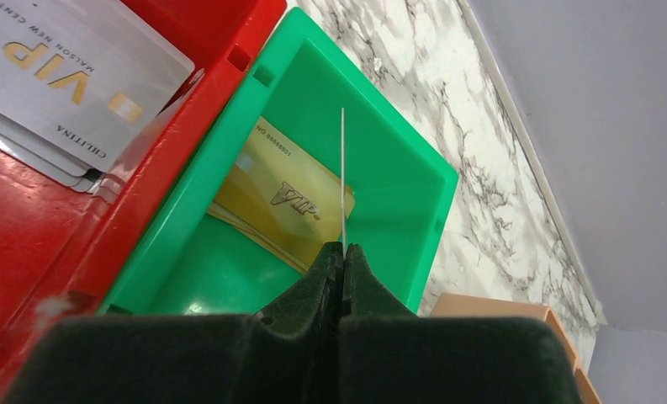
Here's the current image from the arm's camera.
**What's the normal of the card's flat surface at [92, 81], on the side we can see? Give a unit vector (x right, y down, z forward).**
[0.59, -0.07, -0.80]

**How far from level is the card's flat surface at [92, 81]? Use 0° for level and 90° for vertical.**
0°

